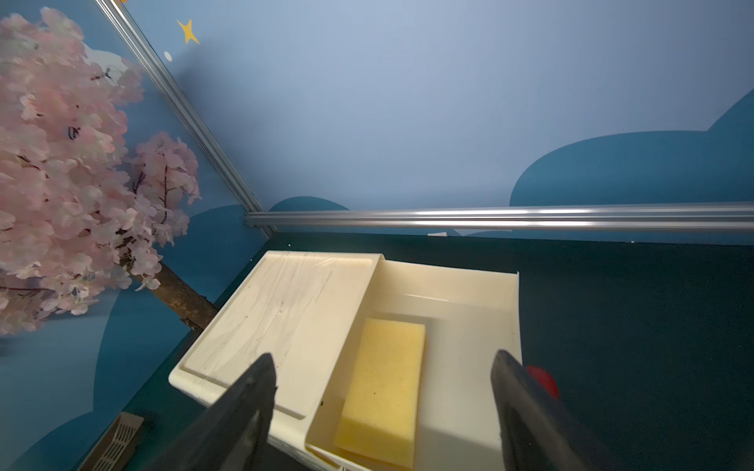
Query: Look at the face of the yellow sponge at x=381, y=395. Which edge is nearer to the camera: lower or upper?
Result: lower
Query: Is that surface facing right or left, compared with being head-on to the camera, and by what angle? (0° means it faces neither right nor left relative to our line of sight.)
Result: left by 7°
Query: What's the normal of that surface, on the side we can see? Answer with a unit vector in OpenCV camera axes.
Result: x=-0.13, y=-0.69, z=-0.71
